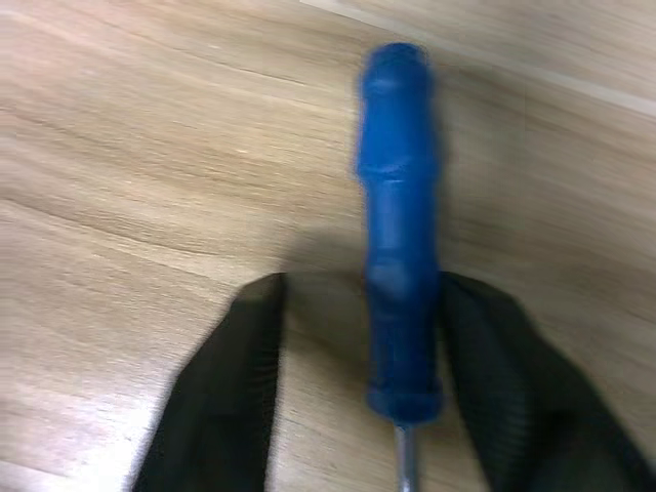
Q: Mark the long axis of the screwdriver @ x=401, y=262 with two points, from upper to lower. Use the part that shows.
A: x=394, y=43 and x=406, y=491
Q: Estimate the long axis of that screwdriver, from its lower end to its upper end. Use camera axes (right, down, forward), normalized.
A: (-0.03, -1.00, 0.01)
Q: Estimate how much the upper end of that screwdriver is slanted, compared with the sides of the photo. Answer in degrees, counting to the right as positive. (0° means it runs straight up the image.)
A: -2
